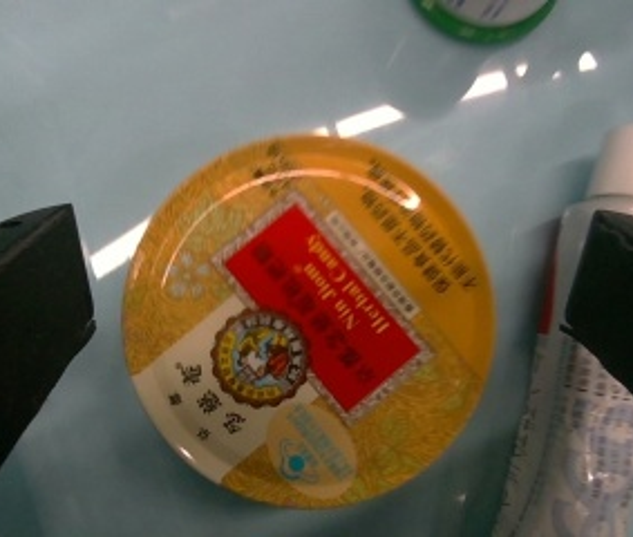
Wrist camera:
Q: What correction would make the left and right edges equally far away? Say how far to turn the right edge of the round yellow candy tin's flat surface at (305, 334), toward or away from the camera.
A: Turn it toward the camera by 1 degree
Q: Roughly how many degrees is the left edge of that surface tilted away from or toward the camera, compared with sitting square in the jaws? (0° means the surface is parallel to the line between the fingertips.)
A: 0 degrees
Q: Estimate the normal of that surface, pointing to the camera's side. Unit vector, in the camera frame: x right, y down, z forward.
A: [0.05, -0.03, -1.00]
